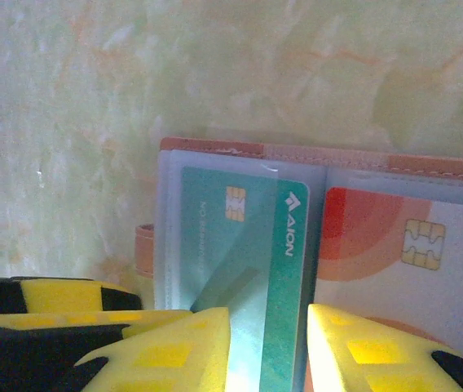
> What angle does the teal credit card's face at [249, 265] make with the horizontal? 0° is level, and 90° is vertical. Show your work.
Normal (right, down, forward): x=-0.66, y=0.09, z=-0.75
Up: x=-0.68, y=0.07, z=-0.73
Result: 2 degrees.
